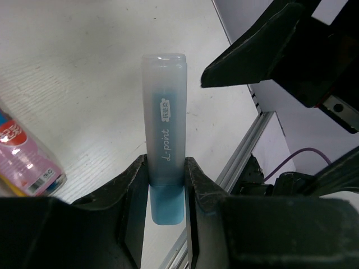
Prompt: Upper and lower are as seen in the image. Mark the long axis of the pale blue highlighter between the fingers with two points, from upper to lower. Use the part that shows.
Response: (161, 53) and (169, 225)

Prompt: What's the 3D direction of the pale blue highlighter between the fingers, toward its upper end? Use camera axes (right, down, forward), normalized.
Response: x=-0.01, y=-0.90, z=-0.44

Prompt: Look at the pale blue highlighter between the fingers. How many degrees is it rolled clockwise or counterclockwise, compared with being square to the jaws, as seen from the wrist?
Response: counterclockwise by 1 degree

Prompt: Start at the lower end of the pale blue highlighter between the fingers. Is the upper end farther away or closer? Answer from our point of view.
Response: closer

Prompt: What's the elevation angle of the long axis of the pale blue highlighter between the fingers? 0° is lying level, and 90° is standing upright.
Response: 24 degrees

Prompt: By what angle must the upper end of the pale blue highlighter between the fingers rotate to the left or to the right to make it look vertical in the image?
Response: turn it to the right by 3 degrees

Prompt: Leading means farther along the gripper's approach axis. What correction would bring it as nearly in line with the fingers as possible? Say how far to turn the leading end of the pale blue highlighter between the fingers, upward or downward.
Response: turn it downward by 66 degrees

